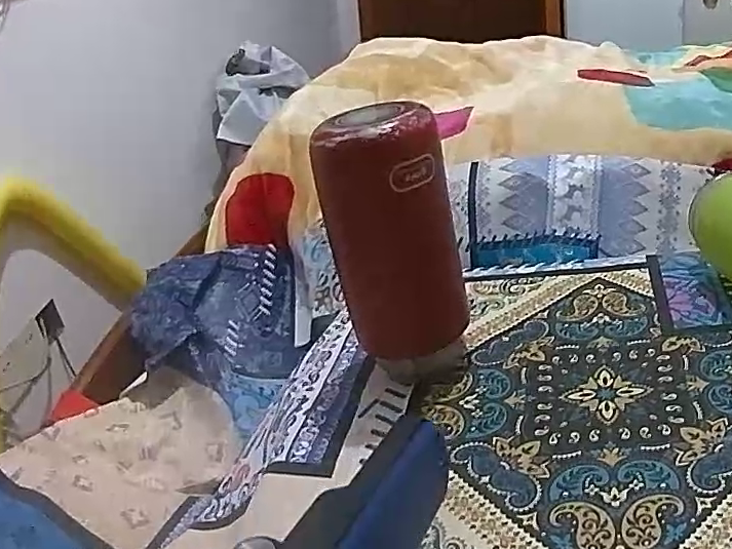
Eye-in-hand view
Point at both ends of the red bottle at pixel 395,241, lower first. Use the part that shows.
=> 422,377 and 377,103
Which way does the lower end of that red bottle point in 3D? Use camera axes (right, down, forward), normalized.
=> x=0.19, y=0.89, z=0.41
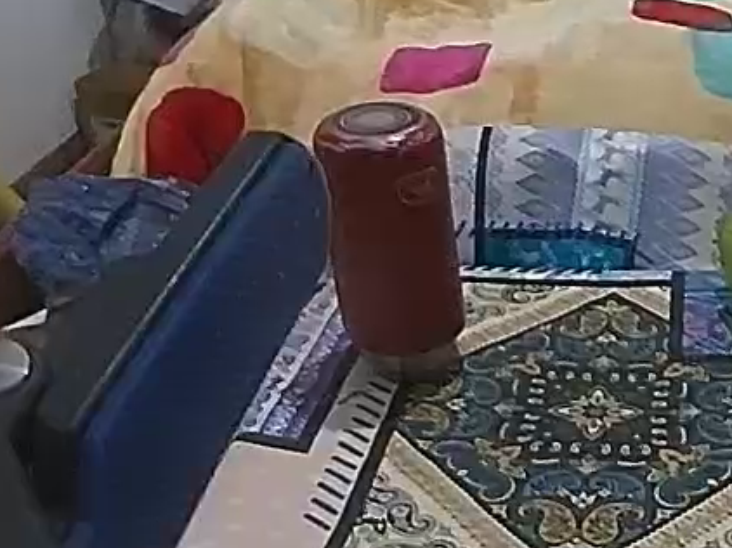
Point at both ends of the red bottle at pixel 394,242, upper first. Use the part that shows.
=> 381,102 and 412,381
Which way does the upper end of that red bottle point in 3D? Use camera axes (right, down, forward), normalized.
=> x=-0.08, y=-0.88, z=-0.47
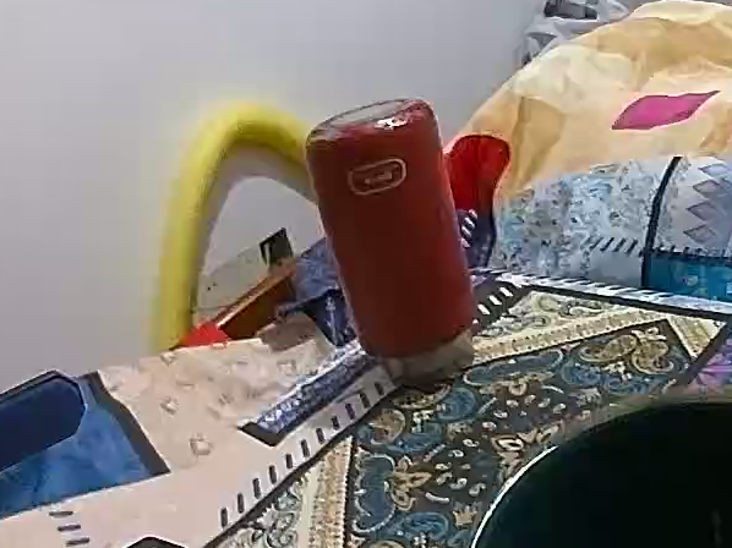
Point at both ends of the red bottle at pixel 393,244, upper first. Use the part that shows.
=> 362,107 and 431,380
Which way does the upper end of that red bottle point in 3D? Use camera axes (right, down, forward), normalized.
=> x=-0.28, y=-0.90, z=-0.35
